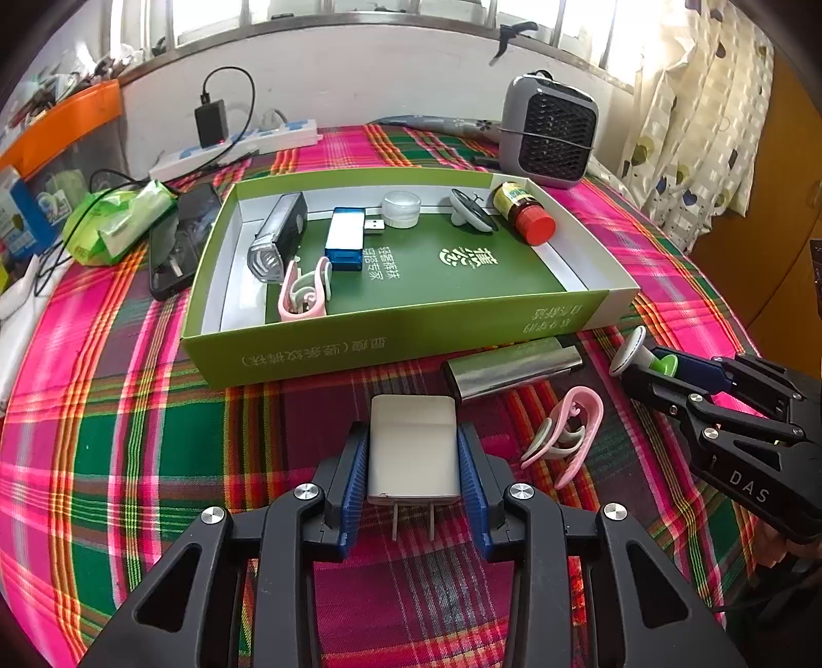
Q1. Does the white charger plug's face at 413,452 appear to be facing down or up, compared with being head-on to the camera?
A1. up

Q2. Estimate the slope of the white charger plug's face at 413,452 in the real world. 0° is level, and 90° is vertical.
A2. 5°

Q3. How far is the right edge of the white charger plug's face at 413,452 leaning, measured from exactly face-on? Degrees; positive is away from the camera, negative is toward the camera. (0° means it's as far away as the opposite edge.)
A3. 4

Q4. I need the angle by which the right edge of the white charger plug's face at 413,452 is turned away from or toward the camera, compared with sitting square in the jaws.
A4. away by 3°

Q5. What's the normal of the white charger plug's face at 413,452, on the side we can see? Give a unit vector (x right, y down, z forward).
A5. x=0.07, y=-0.56, z=-0.82

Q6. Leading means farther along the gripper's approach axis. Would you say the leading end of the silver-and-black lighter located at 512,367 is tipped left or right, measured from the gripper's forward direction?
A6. right

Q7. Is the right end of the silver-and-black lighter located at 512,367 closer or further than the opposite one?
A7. further

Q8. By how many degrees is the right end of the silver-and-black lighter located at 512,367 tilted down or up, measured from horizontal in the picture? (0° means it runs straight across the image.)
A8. up by 15°

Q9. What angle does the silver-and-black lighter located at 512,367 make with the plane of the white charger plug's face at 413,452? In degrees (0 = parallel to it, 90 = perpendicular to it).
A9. 3°

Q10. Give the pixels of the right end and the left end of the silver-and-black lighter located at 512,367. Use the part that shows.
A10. 579,349 and 445,384

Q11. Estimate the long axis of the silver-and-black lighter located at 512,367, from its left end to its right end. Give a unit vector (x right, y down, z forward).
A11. x=0.95, y=-0.18, z=0.26

